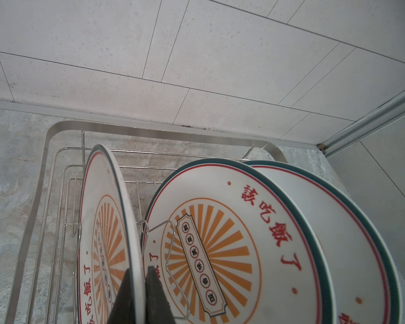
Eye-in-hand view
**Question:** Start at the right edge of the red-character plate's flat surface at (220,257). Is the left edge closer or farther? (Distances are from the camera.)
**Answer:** farther

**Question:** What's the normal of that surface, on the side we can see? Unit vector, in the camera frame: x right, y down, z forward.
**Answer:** x=-0.61, y=-0.23, z=-0.76

